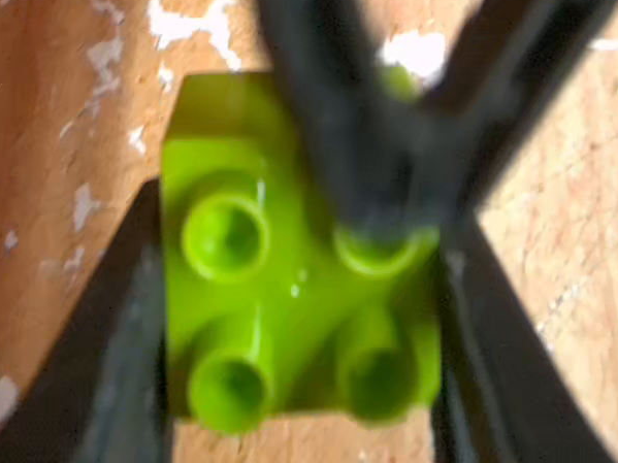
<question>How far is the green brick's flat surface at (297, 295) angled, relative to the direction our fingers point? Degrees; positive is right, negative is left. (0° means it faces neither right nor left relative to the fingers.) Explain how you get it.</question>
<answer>Normal (right, down, forward): [0.05, 0.44, -0.89]
Fingers: [-0.01, -0.83, 0.56]
Result: 3</answer>
